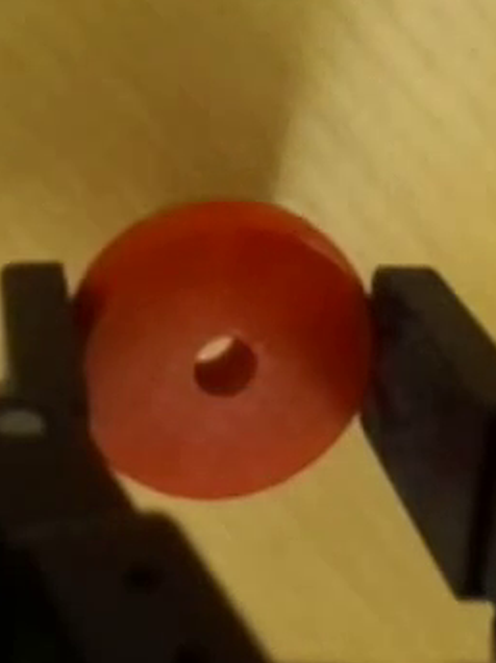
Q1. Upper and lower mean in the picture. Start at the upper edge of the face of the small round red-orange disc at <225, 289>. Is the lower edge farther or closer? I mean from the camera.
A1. Farther

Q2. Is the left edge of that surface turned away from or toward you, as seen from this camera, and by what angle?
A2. Toward by 21°

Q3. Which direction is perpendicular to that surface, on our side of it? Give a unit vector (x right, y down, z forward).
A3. x=0.35, y=0.34, z=-0.87

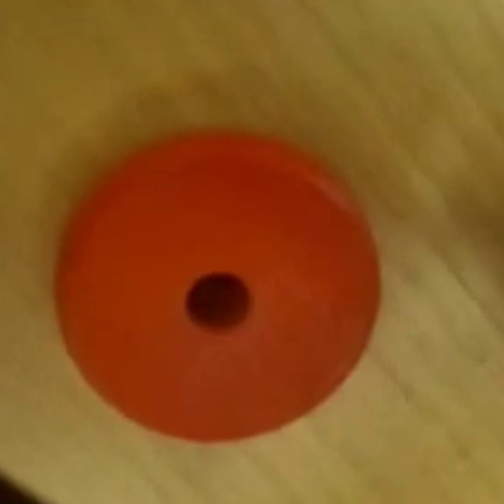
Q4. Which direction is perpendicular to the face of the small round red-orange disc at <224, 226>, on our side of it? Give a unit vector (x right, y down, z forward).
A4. x=0.17, y=0.38, z=-0.91

